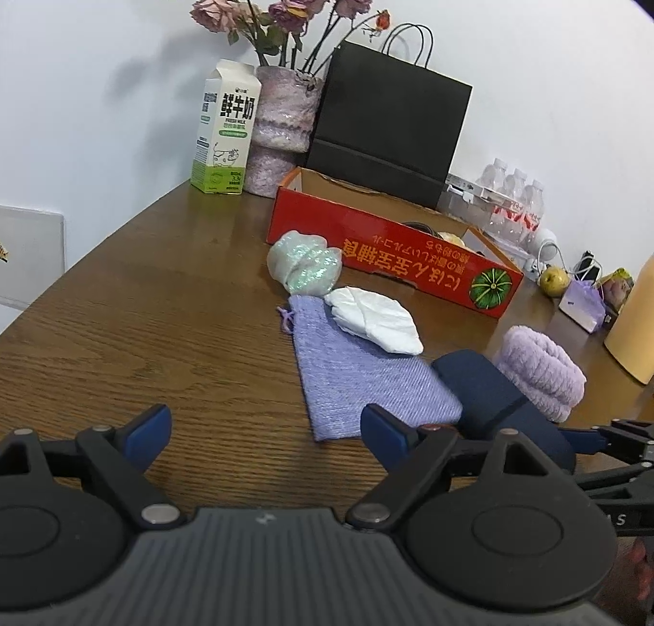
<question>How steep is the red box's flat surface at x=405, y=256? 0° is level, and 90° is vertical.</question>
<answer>87°</answer>
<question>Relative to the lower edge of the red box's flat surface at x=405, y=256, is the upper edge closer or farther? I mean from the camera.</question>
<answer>Closer</answer>
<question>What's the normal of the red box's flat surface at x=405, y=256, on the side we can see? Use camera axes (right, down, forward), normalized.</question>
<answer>x=-0.05, y=0.52, z=-0.85</answer>
